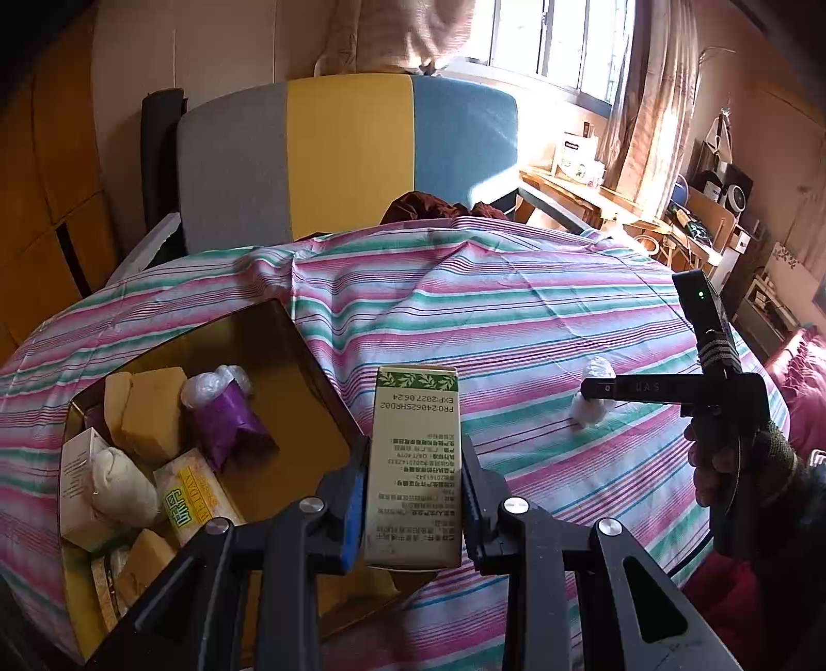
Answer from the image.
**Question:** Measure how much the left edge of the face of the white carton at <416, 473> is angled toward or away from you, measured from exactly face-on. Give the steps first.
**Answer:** Normal (right, down, forward): [0.04, -0.60, -0.80]
Result: 3° toward me

